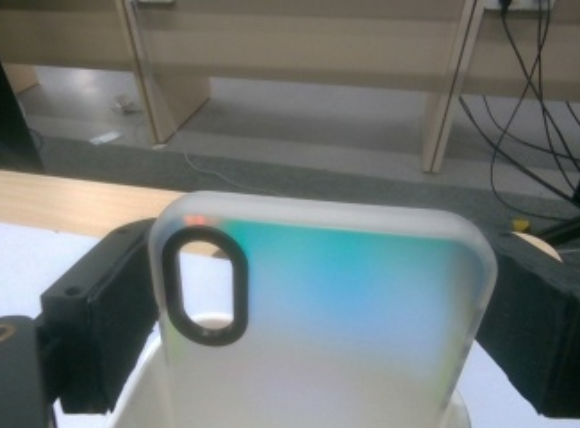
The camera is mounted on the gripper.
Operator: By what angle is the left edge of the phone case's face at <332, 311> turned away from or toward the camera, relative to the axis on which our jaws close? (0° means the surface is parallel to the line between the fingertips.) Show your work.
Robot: Normal (right, down, forward): x=-0.04, y=0.41, z=-0.91
Line between the fingertips: x=1.00, y=0.01, z=0.05
Result: Away by 5 degrees
